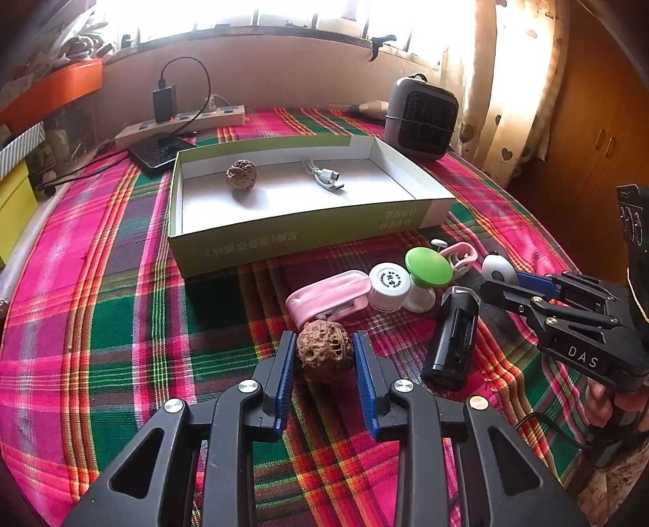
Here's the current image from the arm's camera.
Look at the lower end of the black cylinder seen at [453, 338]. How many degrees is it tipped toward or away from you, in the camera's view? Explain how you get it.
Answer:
Ends: lower [440, 388]; upper [462, 287]
Axis, upper to lower (right, down, forward): (-0.47, 0.63, -0.62)
Result: toward me by 36°
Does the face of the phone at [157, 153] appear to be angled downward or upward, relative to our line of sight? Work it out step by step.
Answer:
Normal (right, down, forward): (0.15, -0.67, -0.73)
Result: upward
